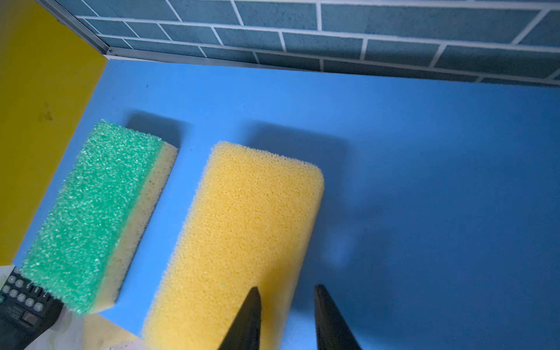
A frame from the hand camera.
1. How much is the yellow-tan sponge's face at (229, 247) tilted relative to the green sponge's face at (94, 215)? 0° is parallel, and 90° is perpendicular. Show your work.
Normal (right, down, forward): x=-0.24, y=-0.29, z=-0.93
Other normal: x=-0.25, y=-0.27, z=-0.93
Result: 1 deg.
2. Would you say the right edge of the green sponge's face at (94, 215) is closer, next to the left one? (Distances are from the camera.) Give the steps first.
Normal (right, down, forward): x=-0.25, y=-0.27, z=-0.93
Result: Yep.
